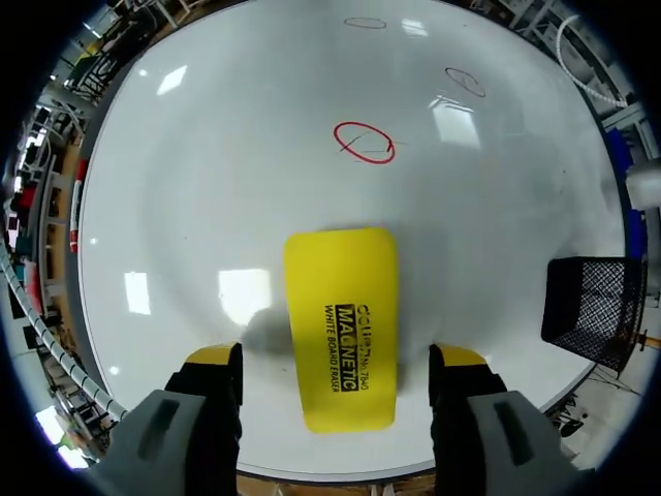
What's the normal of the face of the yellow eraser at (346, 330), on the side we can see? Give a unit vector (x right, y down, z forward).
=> [-0.05, -0.04, -1.00]
